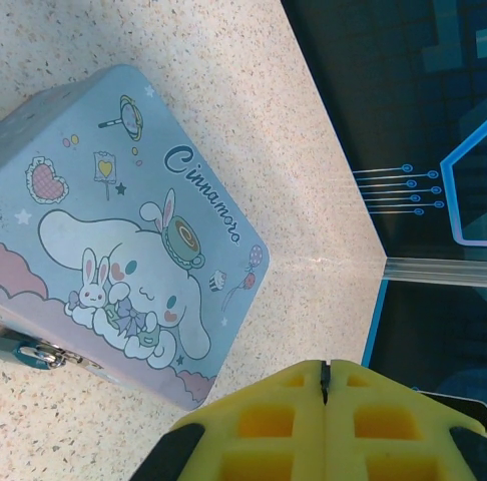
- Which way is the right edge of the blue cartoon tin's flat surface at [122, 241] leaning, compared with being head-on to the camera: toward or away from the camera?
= Away
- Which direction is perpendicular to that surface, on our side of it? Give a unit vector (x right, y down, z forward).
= x=0.78, y=0.03, z=-0.63
